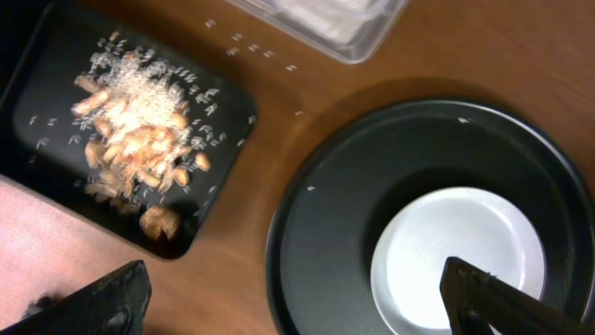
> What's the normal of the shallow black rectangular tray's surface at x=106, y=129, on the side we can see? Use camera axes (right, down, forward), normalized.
x=0.01, y=0.04, z=-1.00
